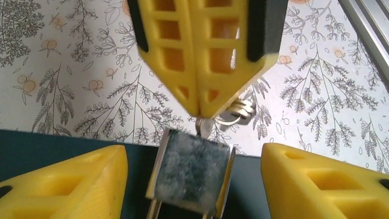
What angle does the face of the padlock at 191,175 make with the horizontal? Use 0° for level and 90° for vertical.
6 degrees
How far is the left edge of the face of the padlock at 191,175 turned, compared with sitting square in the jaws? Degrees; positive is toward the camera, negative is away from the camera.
6
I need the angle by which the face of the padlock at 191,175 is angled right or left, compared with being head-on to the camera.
5 degrees right
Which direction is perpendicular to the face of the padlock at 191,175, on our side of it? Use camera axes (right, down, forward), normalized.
x=0.11, y=-0.18, z=-0.98
